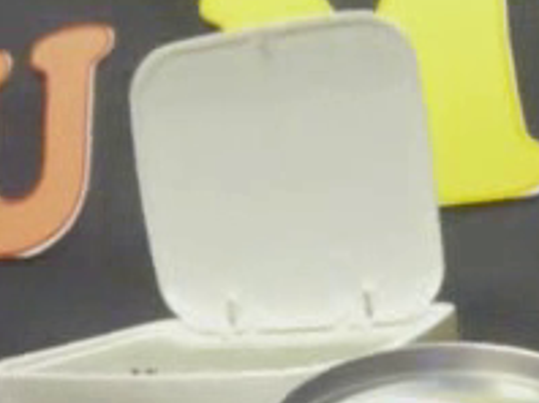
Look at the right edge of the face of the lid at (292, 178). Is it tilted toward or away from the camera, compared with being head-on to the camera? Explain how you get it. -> Normal (right, down, forward): (-0.44, 0.06, -0.90)
Result: toward the camera
